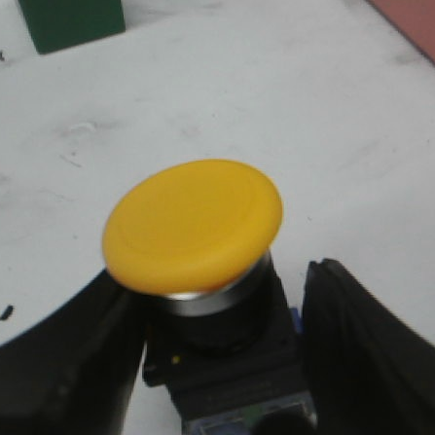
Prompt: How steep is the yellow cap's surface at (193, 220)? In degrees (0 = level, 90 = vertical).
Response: 17 degrees.

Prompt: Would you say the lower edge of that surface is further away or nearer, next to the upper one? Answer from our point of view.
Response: Nearer.

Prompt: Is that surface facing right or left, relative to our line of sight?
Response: Left.

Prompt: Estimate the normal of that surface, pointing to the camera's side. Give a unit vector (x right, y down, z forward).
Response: [-0.15, -0.69, -0.71]

